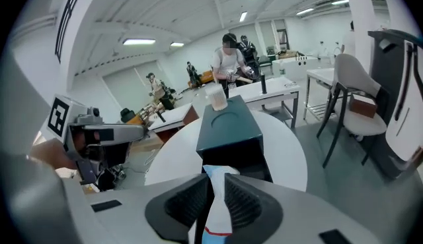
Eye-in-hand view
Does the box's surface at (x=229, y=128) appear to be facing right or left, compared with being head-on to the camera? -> left
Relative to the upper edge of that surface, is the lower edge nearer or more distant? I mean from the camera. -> nearer
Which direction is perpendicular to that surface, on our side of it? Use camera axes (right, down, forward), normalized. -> x=-0.36, y=-0.78, z=-0.52
